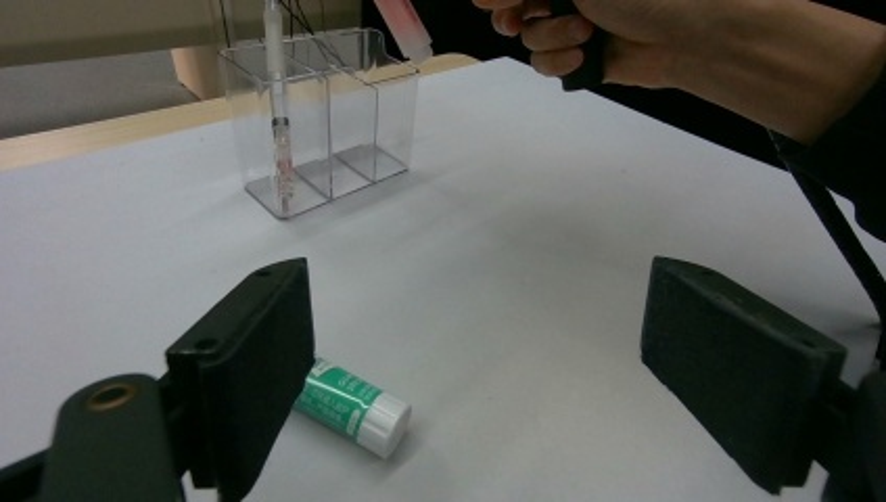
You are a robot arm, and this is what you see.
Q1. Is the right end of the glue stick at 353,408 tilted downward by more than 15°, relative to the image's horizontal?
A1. yes

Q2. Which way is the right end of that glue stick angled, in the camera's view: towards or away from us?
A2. towards

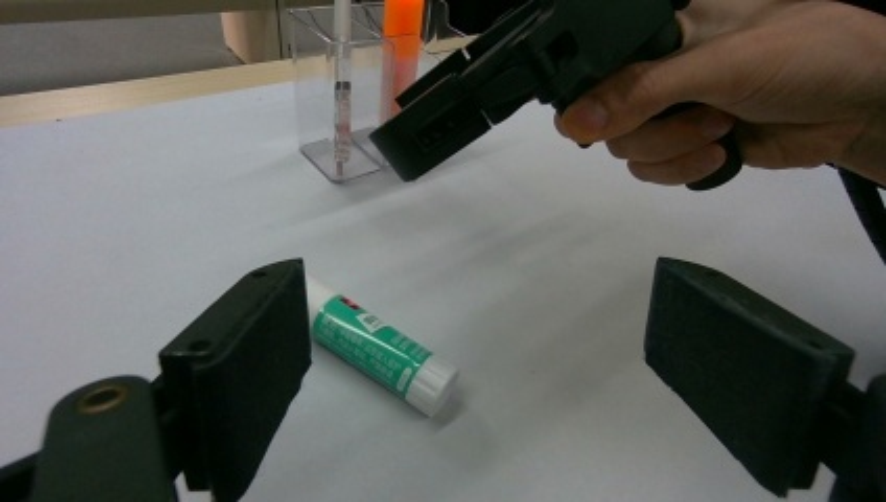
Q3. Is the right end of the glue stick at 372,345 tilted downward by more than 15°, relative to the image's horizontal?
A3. yes

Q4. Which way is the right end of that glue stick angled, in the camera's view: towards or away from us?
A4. towards

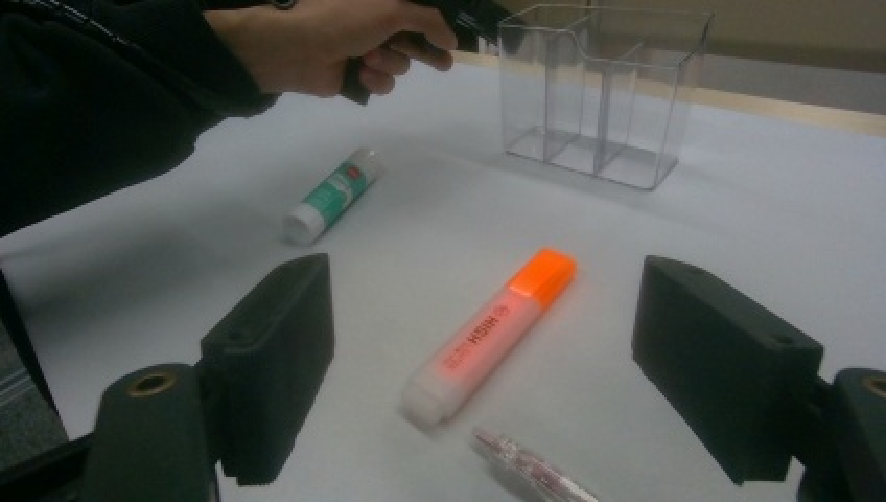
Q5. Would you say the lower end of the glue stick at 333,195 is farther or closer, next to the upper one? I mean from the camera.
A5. closer

